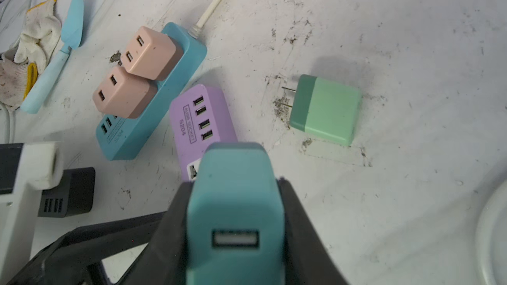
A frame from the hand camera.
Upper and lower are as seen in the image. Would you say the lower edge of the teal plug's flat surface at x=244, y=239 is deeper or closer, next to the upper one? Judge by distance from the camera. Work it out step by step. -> Normal (right, down, forward): x=0.07, y=0.35, z=-0.93
Result: deeper
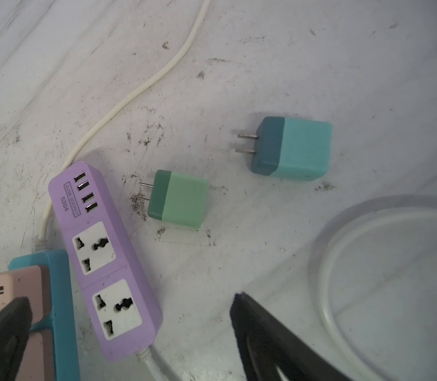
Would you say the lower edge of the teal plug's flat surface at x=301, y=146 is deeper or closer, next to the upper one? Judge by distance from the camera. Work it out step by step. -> Normal (right, down, forward): x=0.15, y=-0.15, z=-0.98
Result: closer
